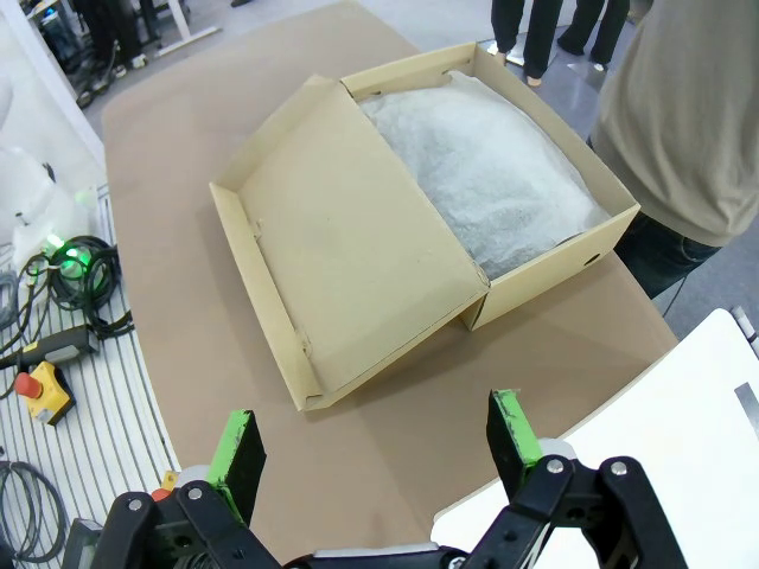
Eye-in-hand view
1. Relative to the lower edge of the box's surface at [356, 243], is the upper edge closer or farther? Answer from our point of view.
Farther
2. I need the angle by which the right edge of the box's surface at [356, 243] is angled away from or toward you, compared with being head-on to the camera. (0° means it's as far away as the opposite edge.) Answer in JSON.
{"direction": "toward", "degrees": 37}
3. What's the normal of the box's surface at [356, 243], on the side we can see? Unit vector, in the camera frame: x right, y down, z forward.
(-0.55, -0.09, -0.83)
